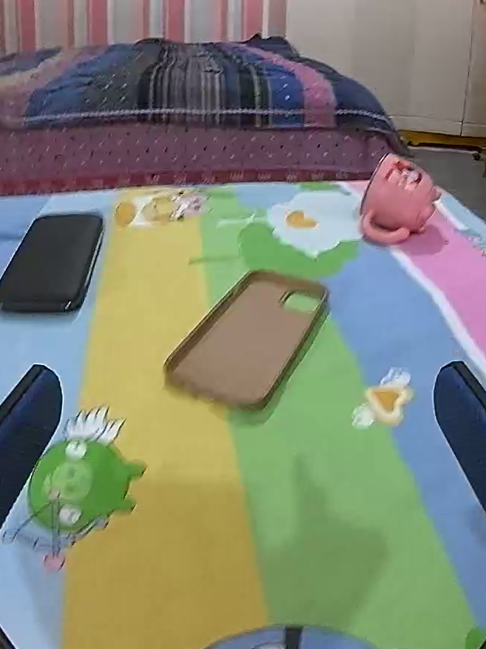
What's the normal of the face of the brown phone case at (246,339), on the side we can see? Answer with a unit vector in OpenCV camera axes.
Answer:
[0.01, -0.79, -0.61]
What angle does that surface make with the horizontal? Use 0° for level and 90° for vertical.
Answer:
2°
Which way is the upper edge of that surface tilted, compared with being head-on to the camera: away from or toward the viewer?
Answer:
away
